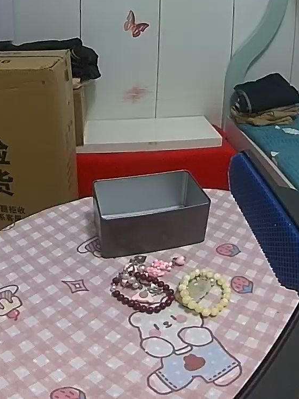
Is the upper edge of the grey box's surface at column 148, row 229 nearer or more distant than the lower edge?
Nearer

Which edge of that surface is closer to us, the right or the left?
The left edge

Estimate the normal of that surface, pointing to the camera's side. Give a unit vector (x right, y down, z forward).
(0.26, 0.54, -0.80)

